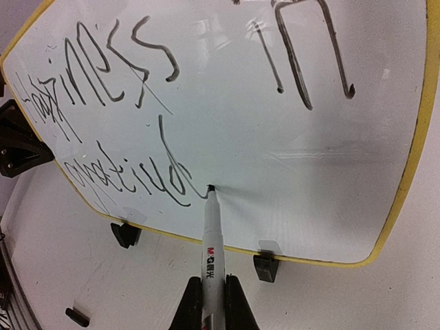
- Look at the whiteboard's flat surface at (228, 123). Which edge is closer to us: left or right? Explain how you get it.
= Normal (right, down, forward): (-0.36, 0.66, -0.65)
Result: right
